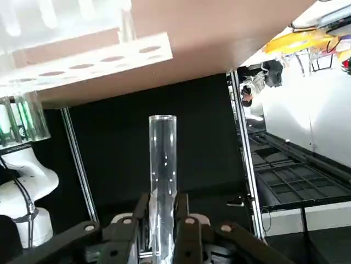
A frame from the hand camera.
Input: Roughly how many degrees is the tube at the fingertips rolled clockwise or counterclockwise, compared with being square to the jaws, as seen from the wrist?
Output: CW by 1 degree
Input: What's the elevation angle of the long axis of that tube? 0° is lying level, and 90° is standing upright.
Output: 77 degrees
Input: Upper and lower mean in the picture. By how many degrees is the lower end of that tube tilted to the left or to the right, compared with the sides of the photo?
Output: Left by 1 degree
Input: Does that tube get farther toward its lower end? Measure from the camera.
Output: Yes
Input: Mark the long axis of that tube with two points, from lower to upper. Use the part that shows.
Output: column 161, row 263 and column 163, row 115
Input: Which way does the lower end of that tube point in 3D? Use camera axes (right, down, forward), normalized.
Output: [-0.02, 1.00, 0.07]
